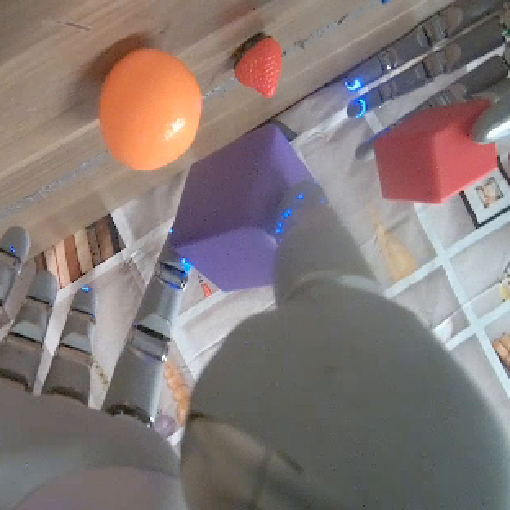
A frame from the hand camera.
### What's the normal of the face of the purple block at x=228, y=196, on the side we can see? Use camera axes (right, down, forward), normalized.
[-0.46, -0.46, -0.76]

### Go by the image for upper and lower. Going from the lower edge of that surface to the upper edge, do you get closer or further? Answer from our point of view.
further

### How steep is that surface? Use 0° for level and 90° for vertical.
47 degrees

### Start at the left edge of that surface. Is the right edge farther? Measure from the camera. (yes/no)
no

